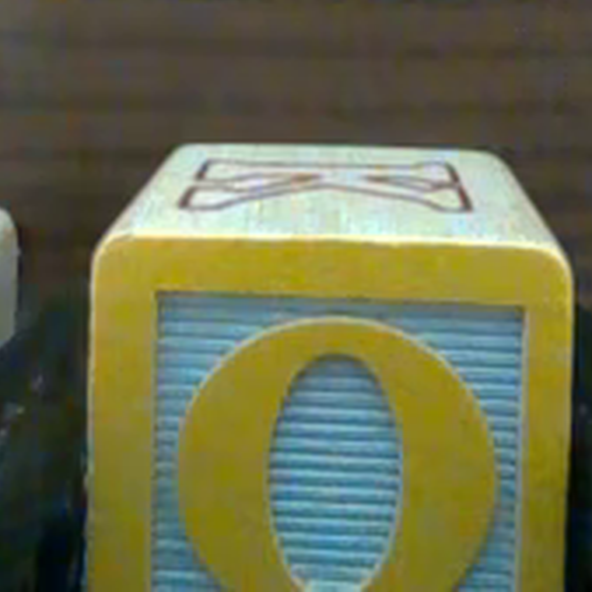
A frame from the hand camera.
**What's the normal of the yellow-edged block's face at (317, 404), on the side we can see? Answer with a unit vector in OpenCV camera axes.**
[-0.05, 0.24, -0.97]

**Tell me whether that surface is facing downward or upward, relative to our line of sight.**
down

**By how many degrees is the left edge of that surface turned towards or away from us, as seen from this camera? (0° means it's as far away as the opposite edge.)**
away by 2°

